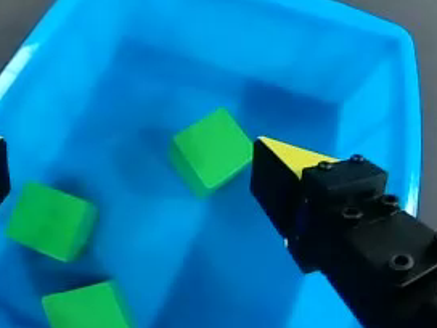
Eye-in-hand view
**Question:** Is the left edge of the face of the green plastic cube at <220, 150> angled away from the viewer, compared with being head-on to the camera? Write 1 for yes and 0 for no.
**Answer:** 0

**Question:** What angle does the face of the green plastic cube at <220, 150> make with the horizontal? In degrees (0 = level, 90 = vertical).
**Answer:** 11°

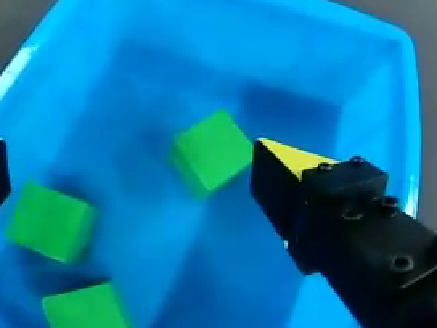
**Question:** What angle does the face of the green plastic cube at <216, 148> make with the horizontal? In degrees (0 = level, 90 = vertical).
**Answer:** 8°

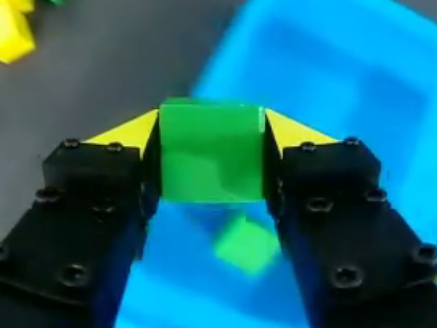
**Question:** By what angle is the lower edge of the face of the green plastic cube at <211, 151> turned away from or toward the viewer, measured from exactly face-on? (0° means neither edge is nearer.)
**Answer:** 6° away from the viewer

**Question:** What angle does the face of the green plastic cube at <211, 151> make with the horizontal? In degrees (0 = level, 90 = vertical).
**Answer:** 6°

